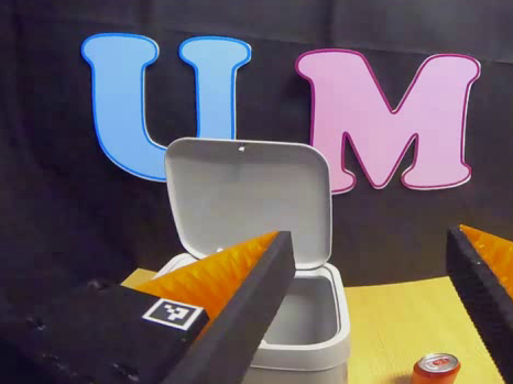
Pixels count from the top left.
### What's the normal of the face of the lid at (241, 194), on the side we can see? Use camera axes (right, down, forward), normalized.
x=-0.11, y=0.44, z=-0.89

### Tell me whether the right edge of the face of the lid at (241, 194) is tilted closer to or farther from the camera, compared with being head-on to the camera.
Closer to the camera

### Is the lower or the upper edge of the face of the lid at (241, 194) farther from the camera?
The lower edge

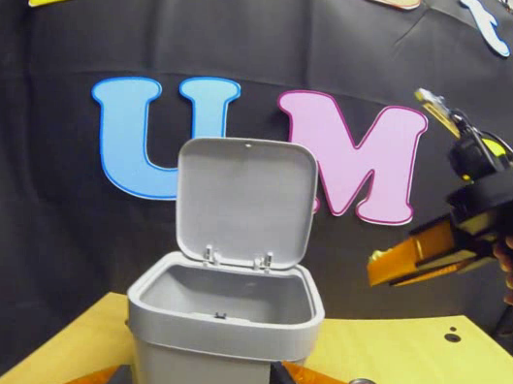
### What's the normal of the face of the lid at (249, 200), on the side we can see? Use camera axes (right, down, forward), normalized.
x=0.00, y=0.23, z=-0.97

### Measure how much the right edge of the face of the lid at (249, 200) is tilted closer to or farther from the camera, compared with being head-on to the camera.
1° closer to the camera

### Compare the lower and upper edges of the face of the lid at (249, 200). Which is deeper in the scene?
The lower edge

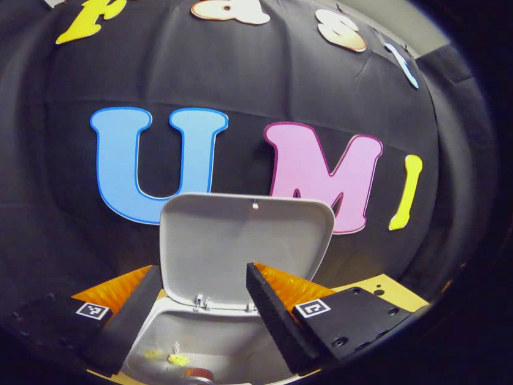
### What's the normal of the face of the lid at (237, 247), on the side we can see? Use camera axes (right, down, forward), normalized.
x=0.17, y=0.29, z=-0.94

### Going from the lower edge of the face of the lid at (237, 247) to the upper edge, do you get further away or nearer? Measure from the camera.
Nearer

